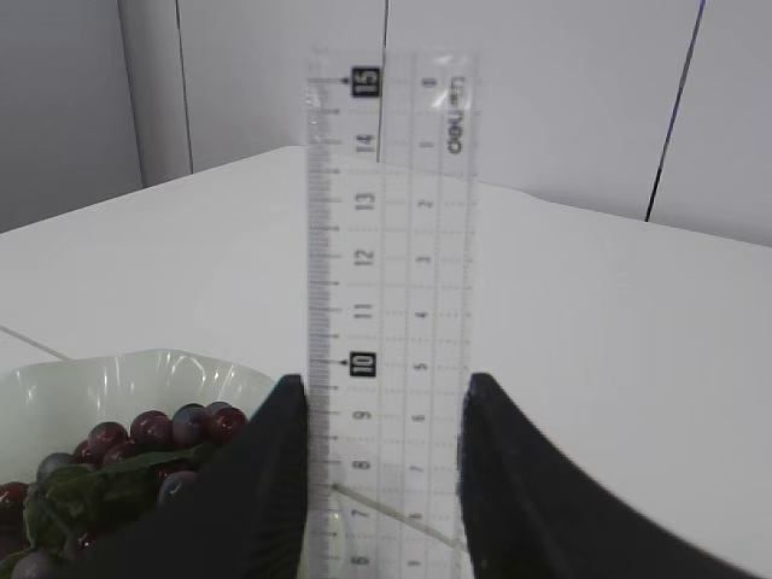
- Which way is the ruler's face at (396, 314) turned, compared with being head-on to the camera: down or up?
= Down.
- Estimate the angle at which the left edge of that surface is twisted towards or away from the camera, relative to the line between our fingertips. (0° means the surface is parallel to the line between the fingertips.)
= 4° away.
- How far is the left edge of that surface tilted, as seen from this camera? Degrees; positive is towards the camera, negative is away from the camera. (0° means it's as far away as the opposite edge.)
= -1
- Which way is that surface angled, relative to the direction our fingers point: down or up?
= Up.
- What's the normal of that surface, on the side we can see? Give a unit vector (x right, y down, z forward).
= (-0.04, 0.20, -0.98)
